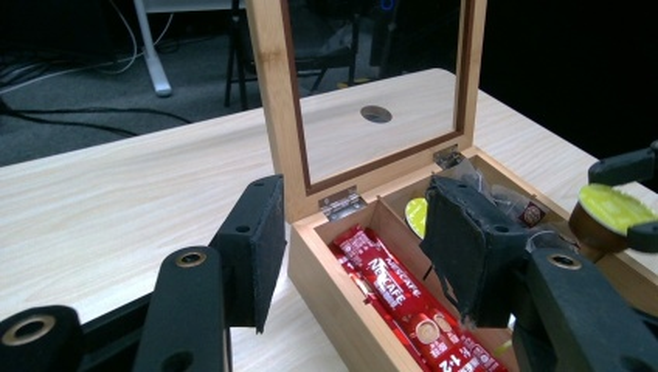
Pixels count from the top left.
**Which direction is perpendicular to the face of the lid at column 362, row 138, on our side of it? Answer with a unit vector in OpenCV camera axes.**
x=0.58, y=0.19, z=-0.79

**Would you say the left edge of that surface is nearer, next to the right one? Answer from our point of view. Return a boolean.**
true

